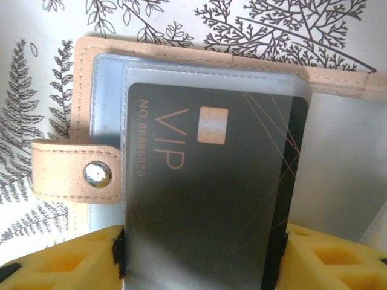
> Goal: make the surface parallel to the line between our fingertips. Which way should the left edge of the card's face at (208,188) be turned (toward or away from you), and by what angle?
turn it toward me by 6°
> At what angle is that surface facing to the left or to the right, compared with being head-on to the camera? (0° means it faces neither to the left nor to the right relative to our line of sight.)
to the left by 3°
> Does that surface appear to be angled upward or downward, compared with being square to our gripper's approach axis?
upward
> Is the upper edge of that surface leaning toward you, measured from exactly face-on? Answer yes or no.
yes
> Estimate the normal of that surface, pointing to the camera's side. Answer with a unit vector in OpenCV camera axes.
x=-0.11, y=0.17, z=-0.98
